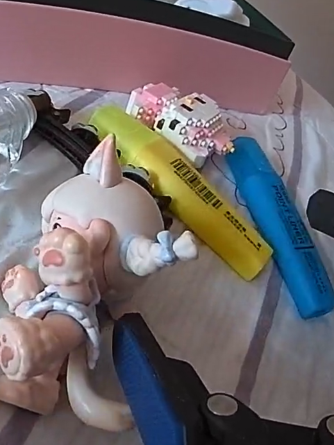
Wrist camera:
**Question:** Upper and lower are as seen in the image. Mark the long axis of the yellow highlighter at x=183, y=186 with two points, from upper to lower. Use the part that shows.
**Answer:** x=99, y=106 and x=262, y=272

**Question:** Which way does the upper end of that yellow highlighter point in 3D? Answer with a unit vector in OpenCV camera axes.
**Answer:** (-0.69, -0.71, 0.12)

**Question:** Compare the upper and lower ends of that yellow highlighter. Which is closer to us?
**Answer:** lower

